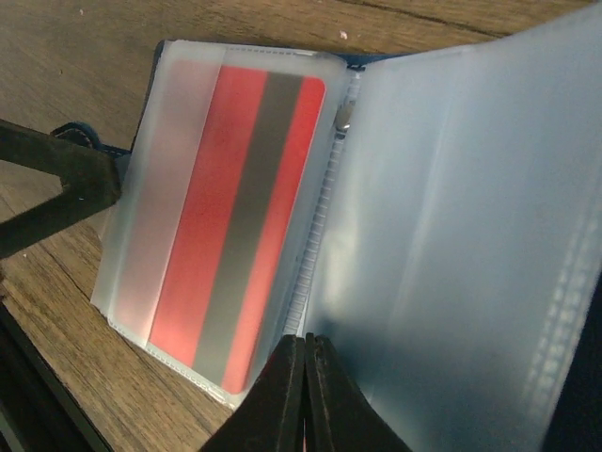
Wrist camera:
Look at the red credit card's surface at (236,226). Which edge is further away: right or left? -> the left edge
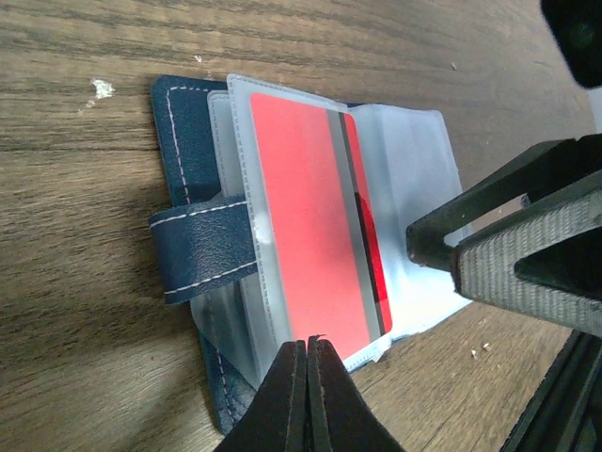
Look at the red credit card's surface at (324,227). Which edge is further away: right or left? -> the right edge
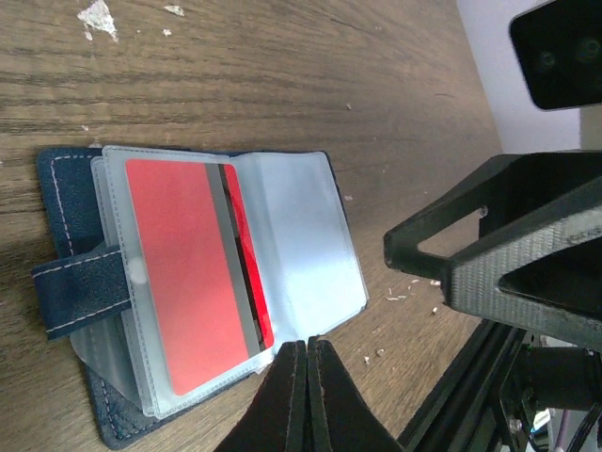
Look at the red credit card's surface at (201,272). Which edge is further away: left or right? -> the right edge
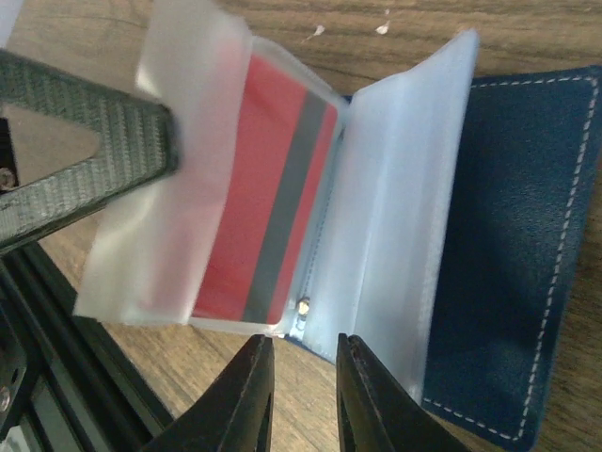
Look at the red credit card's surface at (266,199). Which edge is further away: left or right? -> the right edge
